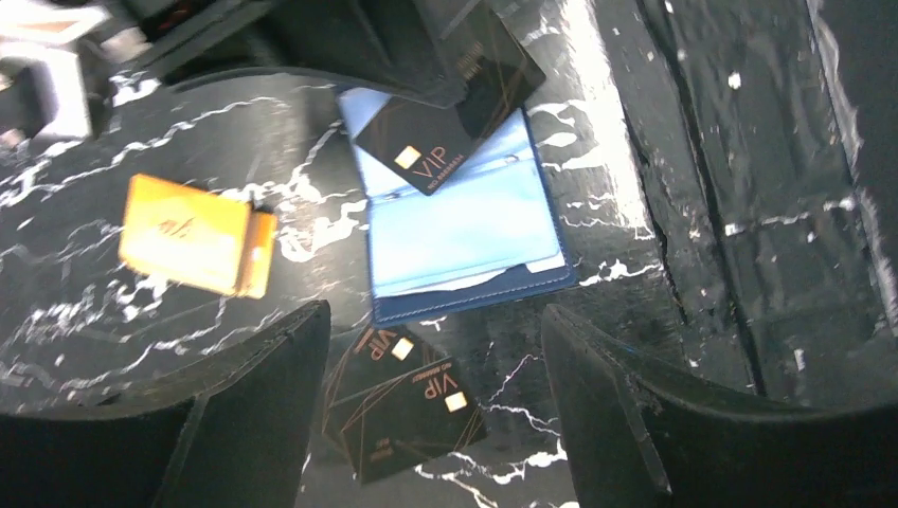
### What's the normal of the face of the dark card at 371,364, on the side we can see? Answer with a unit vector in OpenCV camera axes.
[-0.16, 0.07, -0.98]

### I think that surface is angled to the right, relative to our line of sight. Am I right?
no

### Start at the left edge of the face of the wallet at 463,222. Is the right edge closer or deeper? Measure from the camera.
closer

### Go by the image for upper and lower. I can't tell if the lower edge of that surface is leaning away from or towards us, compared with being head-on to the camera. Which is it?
towards

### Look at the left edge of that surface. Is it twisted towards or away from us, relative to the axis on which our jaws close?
away

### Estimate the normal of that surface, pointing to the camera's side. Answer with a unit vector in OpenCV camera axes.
[-0.26, -0.51, -0.82]

